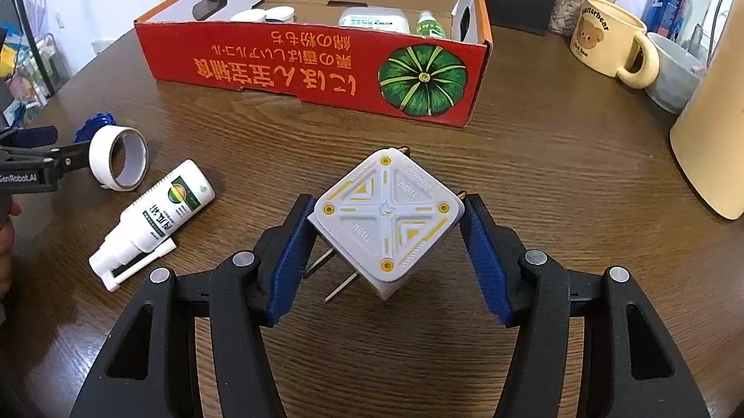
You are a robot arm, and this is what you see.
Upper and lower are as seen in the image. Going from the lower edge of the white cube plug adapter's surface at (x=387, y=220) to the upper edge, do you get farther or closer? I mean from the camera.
farther

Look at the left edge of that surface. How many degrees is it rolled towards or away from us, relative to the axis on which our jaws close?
0°

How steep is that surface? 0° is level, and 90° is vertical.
10°

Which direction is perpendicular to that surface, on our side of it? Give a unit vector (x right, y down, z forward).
[-0.04, -0.37, -0.93]

